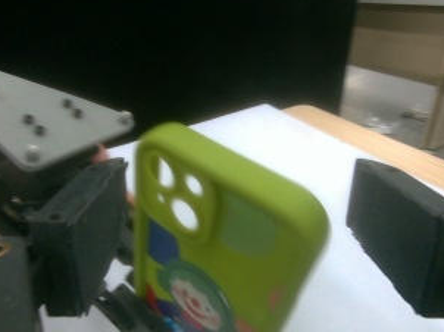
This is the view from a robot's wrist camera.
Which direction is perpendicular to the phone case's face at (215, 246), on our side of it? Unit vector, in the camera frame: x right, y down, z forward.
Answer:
[-0.53, 0.43, -0.73]
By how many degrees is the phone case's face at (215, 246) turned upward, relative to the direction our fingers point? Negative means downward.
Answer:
-12
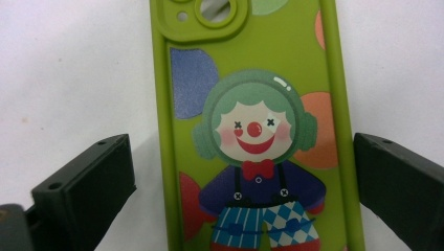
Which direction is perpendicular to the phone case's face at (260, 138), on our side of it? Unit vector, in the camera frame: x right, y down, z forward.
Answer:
[-0.05, -0.05, -1.00]
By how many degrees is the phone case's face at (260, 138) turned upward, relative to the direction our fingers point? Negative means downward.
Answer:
21
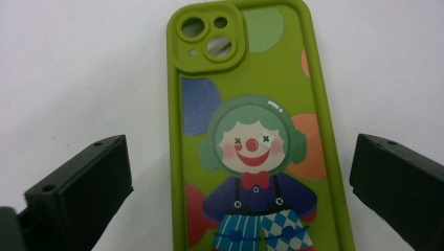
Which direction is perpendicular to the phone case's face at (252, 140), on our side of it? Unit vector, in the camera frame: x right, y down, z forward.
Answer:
[-0.07, -0.22, -0.97]
